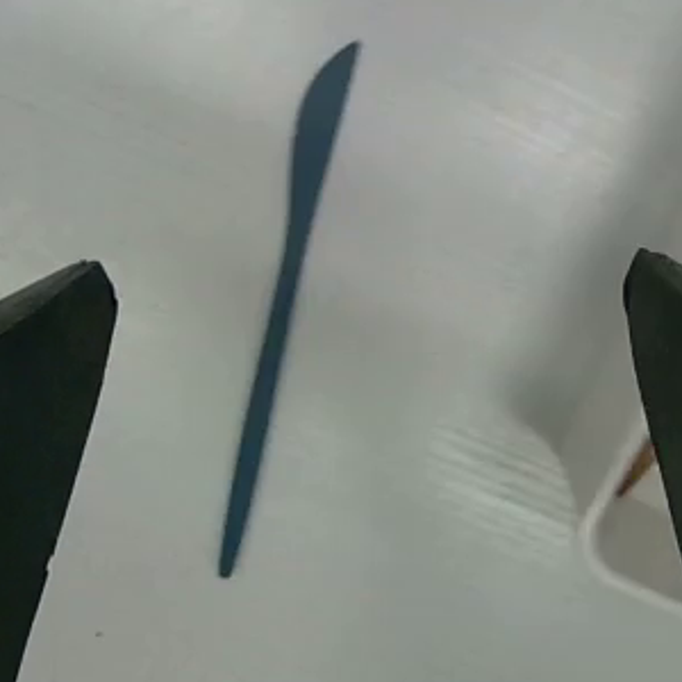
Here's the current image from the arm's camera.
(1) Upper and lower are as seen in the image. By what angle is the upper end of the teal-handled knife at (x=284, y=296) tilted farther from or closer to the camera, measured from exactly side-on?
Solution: 13° closer to the camera
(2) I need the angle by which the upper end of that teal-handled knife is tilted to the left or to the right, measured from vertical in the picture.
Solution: 12° to the right
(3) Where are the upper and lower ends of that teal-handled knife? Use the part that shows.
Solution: (x=337, y=39) and (x=225, y=577)
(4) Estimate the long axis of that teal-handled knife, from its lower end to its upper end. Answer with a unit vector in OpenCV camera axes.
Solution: x=0.20, y=-0.95, z=-0.24
